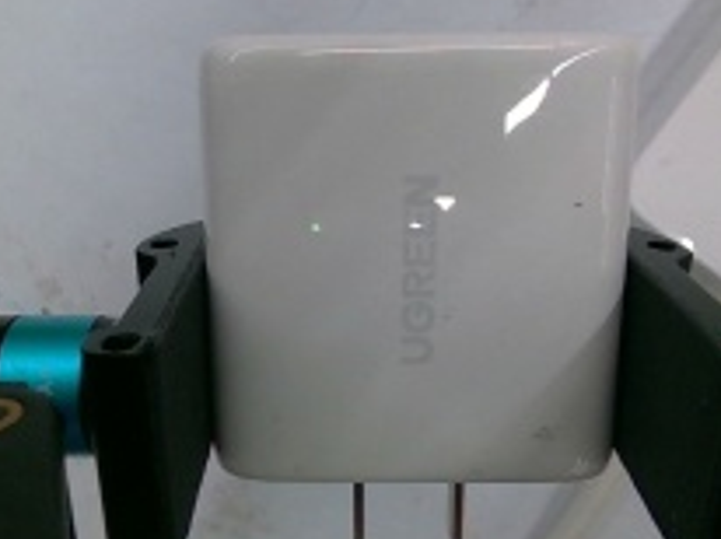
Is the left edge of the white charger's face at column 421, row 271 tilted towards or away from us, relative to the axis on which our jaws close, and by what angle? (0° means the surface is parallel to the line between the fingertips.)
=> away from us by 2°
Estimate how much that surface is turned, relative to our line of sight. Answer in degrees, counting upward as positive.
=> -13
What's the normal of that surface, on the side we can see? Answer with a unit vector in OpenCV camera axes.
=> (-0.01, 0.21, -0.98)
